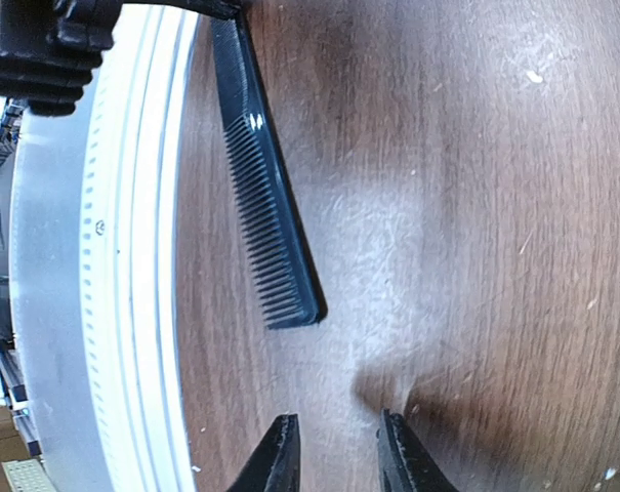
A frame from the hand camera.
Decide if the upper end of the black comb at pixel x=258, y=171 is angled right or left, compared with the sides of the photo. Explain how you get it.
Ends: upper x=227, y=13; lower x=297, y=327
Result: Left

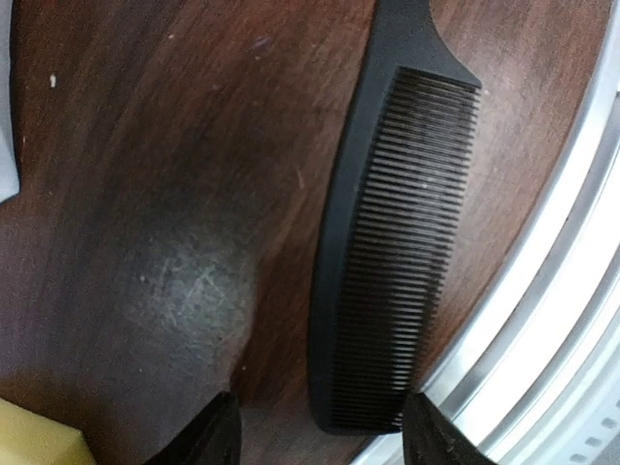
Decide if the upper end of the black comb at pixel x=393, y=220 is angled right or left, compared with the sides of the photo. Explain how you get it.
Ends: upper x=424, y=0; lower x=341, y=435
Result: Right

